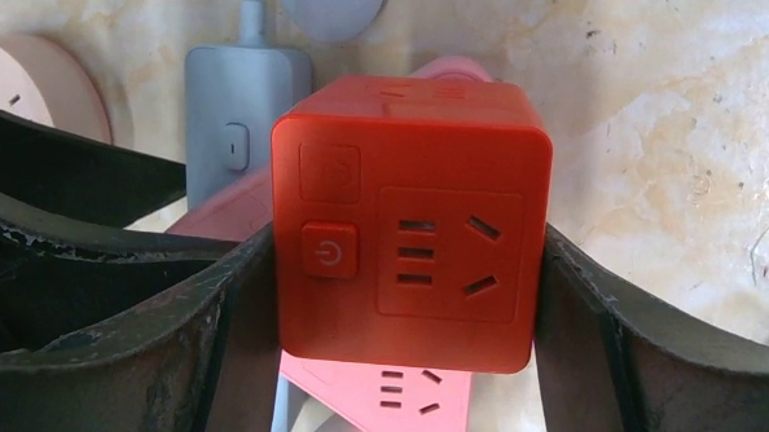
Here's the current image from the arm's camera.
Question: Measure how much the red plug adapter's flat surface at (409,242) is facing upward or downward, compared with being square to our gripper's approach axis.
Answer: 35° up

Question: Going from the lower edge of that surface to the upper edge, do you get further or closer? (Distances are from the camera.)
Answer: closer

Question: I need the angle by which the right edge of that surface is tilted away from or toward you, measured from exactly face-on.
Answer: 5° toward

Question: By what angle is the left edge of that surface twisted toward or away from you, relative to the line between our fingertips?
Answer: 3° away

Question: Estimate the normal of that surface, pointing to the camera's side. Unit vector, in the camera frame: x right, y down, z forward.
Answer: x=-0.12, y=0.35, z=-0.93

